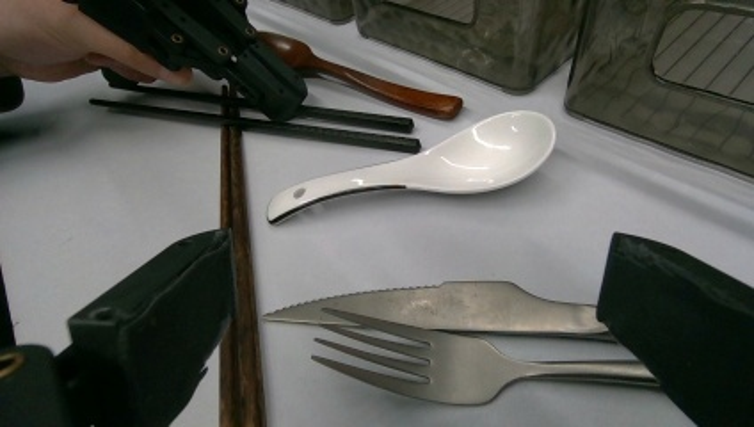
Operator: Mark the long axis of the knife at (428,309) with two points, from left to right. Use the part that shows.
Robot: (265,305) and (610,312)
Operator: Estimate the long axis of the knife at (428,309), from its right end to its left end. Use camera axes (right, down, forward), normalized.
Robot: (-0.98, 0.03, 0.21)
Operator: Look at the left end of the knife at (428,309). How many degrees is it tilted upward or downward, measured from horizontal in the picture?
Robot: upward by 1 deg
